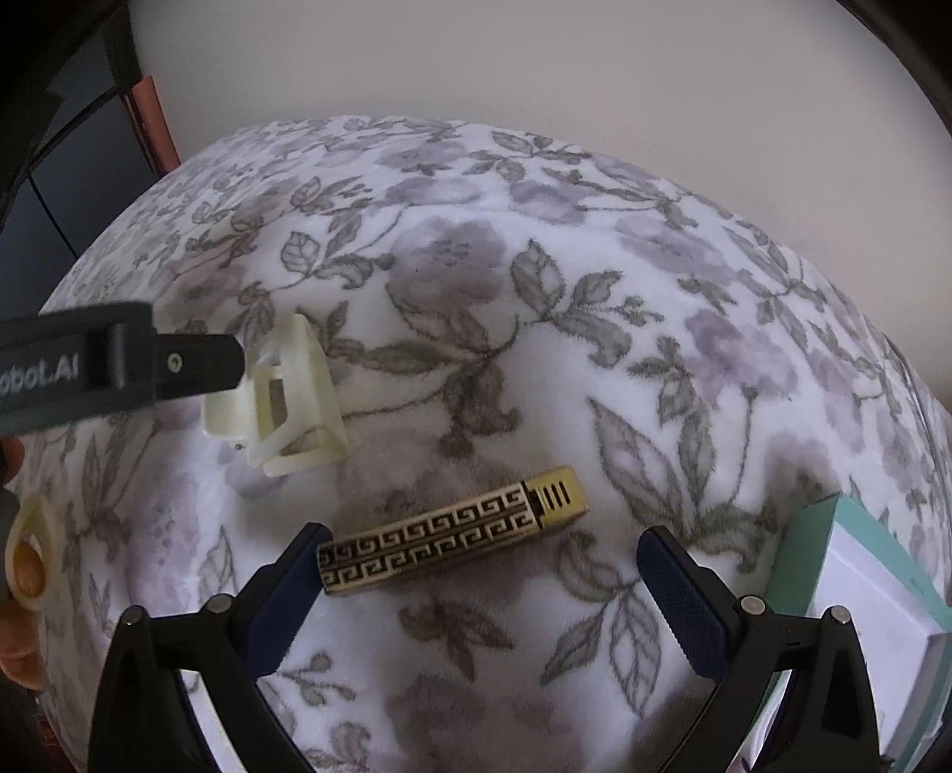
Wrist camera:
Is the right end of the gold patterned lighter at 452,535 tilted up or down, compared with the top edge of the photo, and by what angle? Up by 18 degrees.
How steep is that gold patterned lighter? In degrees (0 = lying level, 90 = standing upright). 0 degrees.
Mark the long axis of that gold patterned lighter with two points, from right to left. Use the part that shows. 582,487 and 319,574
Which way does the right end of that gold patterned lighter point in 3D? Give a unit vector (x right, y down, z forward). x=0.94, y=-0.30, z=0.14
